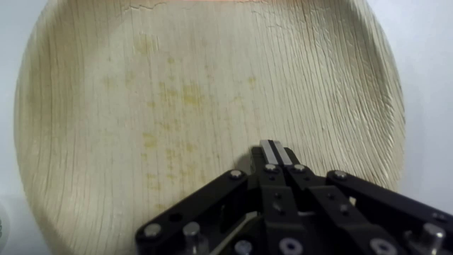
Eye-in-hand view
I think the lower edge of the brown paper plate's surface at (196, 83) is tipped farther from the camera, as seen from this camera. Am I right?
no
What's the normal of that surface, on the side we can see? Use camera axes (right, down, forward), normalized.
x=-0.03, y=-0.08, z=-1.00
